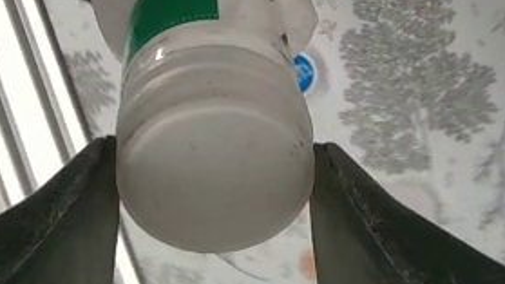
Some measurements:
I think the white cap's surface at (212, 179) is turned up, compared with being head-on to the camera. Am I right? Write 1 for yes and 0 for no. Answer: 0
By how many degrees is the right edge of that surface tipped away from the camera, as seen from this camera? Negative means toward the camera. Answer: 2
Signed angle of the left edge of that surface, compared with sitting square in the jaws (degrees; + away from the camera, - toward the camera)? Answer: -2
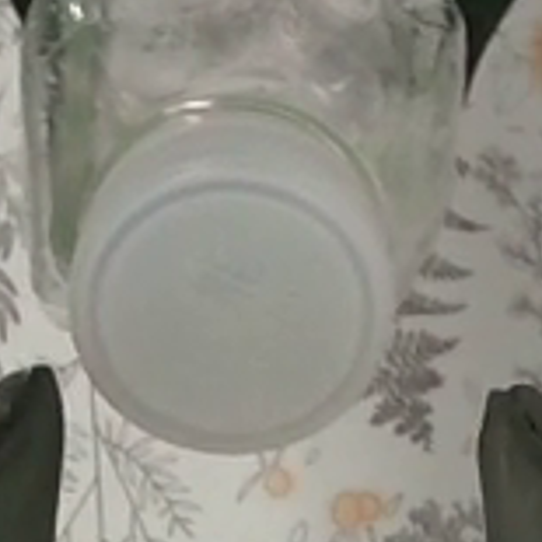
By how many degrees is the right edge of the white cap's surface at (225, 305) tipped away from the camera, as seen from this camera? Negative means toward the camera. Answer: 1
